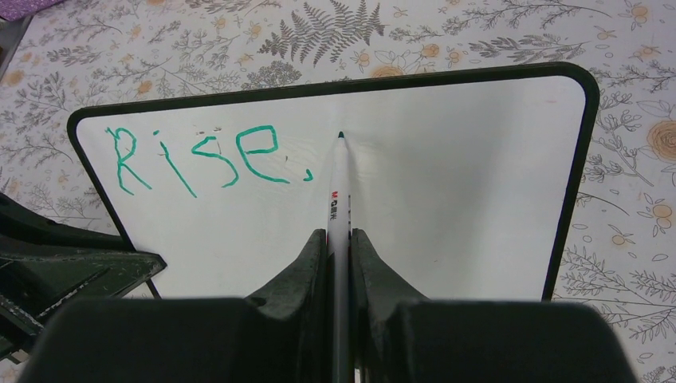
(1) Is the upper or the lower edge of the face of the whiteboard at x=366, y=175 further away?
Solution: The lower edge.
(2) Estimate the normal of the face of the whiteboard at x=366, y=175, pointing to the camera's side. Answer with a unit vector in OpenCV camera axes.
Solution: x=-0.15, y=0.48, z=-0.86
